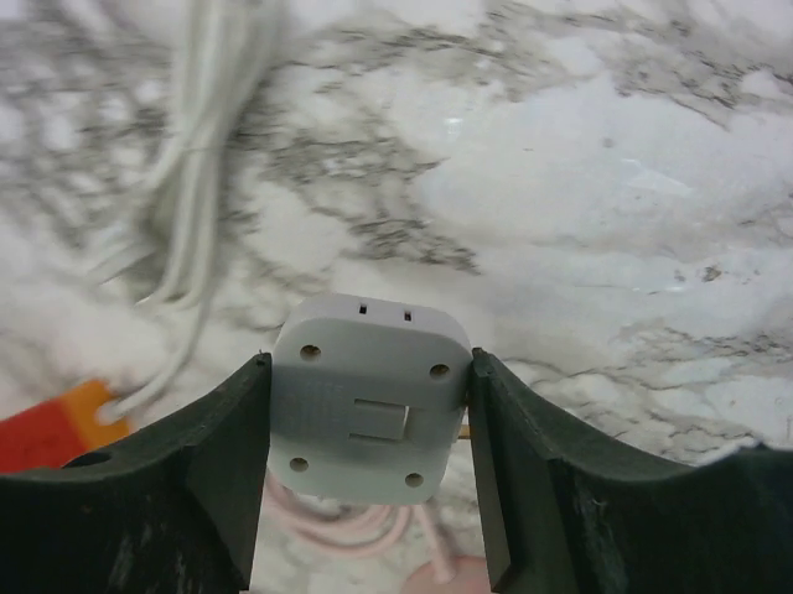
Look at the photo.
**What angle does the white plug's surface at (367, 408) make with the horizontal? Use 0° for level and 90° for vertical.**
16°

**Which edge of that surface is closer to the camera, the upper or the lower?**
The upper edge

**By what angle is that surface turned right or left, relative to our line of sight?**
4° left

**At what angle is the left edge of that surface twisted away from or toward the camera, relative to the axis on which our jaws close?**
0°

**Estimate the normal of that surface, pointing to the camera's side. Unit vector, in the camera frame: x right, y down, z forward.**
(-0.01, 0.38, -0.92)

